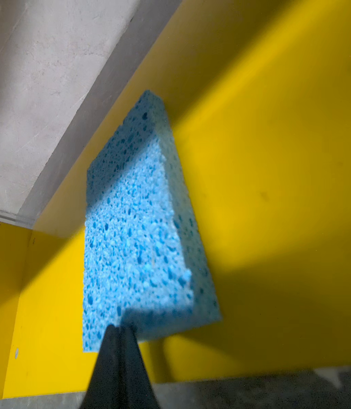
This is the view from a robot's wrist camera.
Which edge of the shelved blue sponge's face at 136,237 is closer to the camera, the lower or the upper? the lower edge
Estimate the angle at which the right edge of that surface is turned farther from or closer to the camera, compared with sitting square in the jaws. 54° closer to the camera
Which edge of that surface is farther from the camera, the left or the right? the left edge
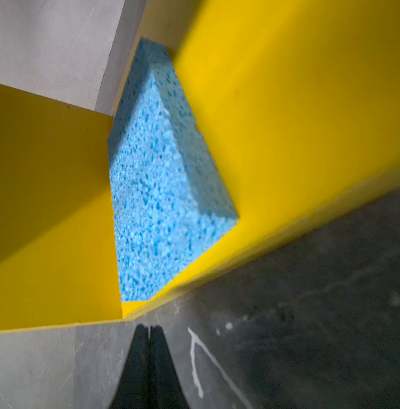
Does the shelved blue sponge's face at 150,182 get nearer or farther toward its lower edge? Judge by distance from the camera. nearer
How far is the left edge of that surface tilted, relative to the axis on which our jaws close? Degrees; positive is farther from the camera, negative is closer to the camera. 64
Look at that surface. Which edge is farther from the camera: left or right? the left edge
